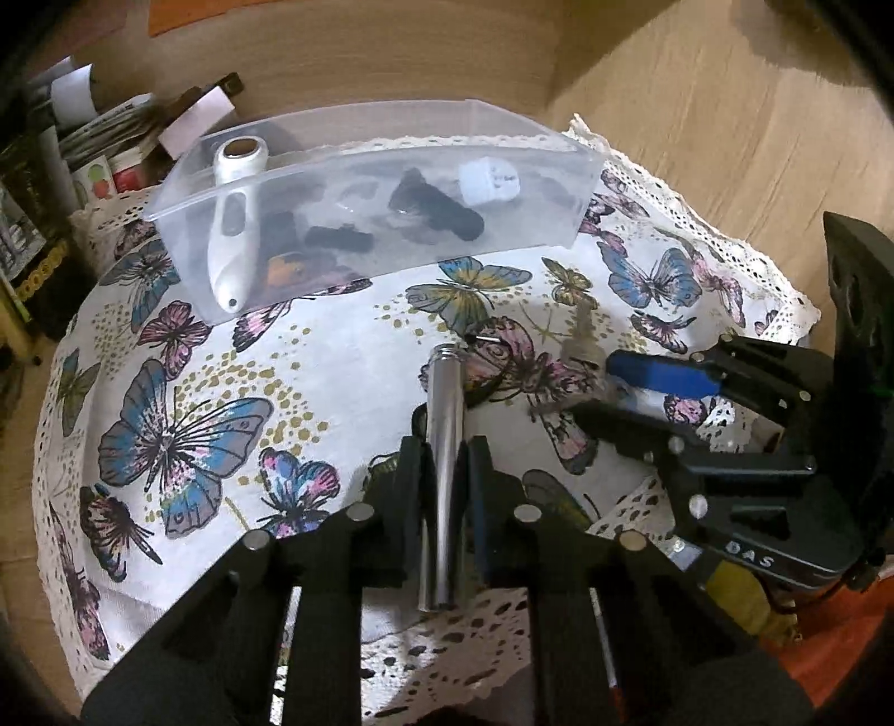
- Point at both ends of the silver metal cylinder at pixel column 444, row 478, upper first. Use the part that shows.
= column 448, row 344 and column 439, row 611
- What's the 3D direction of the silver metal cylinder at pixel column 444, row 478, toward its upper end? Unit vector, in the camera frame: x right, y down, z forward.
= x=0.03, y=-0.84, z=0.54
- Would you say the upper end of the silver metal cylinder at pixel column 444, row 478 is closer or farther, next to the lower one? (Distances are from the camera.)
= Farther.
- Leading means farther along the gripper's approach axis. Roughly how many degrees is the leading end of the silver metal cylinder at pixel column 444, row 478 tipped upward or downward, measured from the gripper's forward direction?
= 42 degrees up.
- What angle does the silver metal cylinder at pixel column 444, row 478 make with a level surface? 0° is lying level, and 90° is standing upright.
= 4 degrees.
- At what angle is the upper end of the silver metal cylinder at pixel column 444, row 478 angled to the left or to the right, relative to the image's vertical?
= 2 degrees right.
